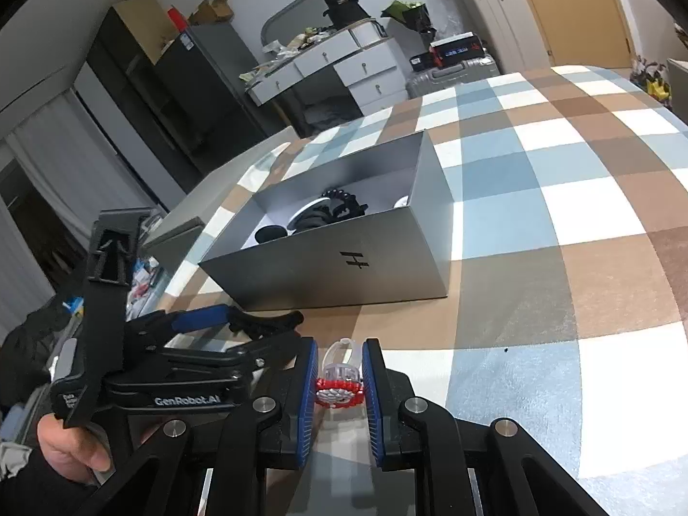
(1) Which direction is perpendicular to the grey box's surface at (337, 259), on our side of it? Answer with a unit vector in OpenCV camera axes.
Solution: (-0.30, 0.70, -0.65)
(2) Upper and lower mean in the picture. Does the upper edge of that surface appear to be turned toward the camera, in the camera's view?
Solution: Yes.
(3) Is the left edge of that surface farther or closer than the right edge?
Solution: Farther.
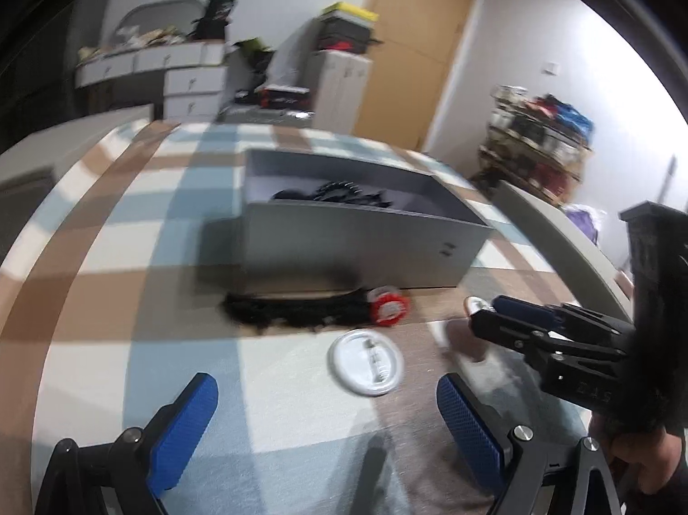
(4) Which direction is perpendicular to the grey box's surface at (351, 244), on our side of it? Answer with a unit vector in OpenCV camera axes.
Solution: (0.30, 0.62, -0.72)
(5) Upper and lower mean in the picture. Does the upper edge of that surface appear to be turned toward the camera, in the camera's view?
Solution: Yes.
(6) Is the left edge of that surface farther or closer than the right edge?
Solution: Closer.
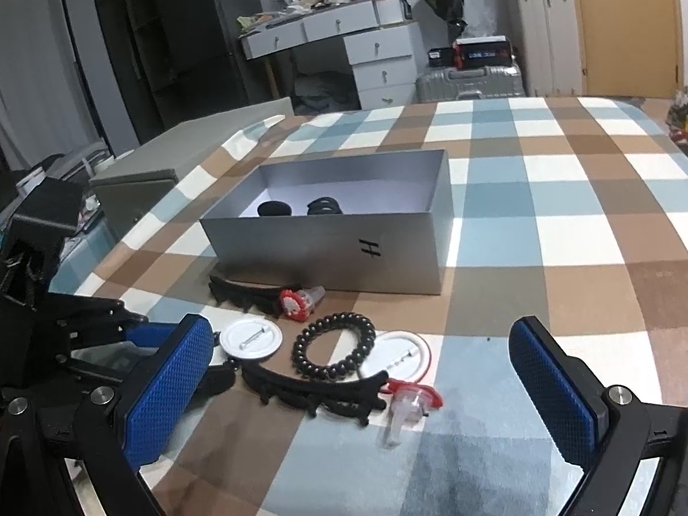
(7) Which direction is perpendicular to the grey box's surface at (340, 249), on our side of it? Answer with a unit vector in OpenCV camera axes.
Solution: (-0.33, 0.62, -0.71)
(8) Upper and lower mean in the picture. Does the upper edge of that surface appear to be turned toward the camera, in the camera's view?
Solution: Yes.
